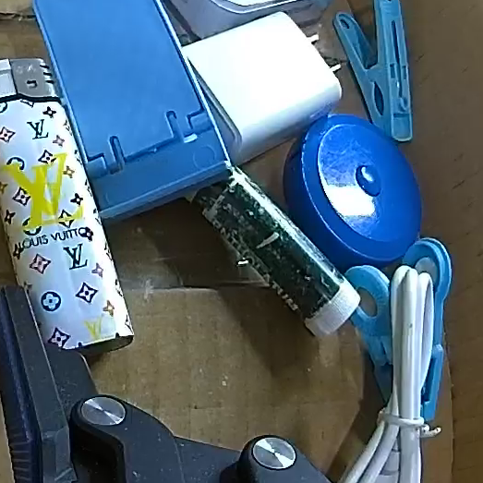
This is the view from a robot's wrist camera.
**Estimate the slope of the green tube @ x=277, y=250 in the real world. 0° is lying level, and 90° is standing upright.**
6 degrees.

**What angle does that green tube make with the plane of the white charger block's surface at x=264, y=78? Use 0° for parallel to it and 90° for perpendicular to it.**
6 degrees.

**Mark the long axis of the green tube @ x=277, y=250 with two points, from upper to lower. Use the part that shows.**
x=207, y=178 and x=343, y=323

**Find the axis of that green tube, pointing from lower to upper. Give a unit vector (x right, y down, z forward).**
(-0.71, -0.71, 0.04)

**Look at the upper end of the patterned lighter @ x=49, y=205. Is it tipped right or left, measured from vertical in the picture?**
Left.

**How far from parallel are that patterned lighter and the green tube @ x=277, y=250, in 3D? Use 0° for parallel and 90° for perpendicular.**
25 degrees.

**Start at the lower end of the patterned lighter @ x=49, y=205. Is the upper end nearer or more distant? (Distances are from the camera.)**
More distant.

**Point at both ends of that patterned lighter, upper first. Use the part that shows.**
x=3, y=57 and x=90, y=355

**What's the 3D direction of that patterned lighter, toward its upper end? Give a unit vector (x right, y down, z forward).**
(-0.38, -0.89, 0.24)

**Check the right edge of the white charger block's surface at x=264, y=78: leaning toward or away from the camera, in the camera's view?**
Away from the camera.

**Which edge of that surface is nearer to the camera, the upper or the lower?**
The lower edge.

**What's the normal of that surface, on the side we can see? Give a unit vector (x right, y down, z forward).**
(0.44, -0.33, -0.84)

